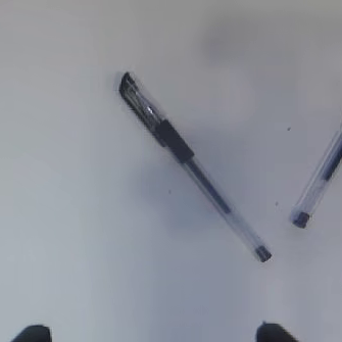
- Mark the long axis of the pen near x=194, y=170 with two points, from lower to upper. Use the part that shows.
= x=266, y=260 and x=120, y=77
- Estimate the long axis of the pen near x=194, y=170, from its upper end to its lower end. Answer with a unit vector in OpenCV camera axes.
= (0.63, 0.78, 0.03)
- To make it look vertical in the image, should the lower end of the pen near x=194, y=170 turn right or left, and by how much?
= Turn it left by 39°
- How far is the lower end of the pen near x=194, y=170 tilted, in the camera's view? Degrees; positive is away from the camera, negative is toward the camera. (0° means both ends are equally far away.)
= 3
